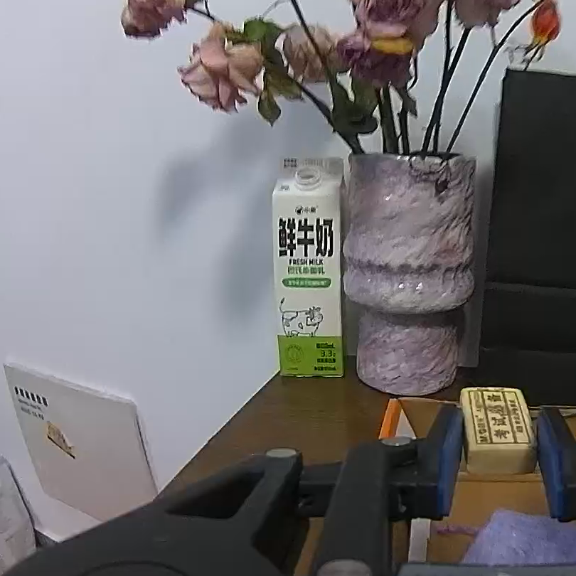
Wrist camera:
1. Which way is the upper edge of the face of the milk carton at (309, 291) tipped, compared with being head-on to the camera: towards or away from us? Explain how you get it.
Normal (right, down, forward): x=-0.21, y=0.25, z=-0.94
Result: towards
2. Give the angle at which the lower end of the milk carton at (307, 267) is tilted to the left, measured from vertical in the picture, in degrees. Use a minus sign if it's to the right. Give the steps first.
Ends: lower (314, 377); upper (306, 158)
Result: -2
